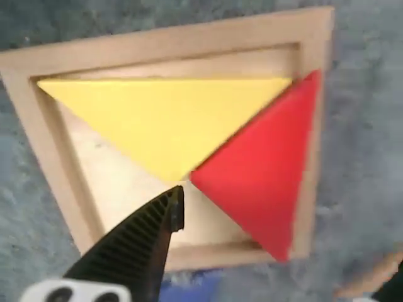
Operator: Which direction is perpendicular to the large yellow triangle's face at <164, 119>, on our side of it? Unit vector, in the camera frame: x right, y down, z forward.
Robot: [0.03, 0.45, -0.89]
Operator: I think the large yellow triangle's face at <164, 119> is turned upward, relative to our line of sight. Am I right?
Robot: Nope
